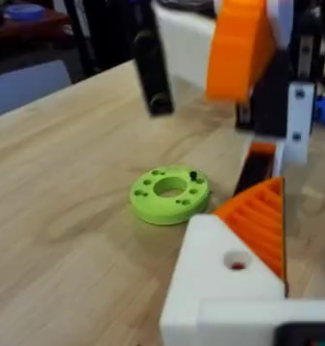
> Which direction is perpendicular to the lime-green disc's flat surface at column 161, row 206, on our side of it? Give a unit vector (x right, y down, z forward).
x=-0.16, y=-0.78, z=-0.61
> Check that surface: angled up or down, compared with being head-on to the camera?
Up
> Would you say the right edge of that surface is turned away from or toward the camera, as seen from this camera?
Toward
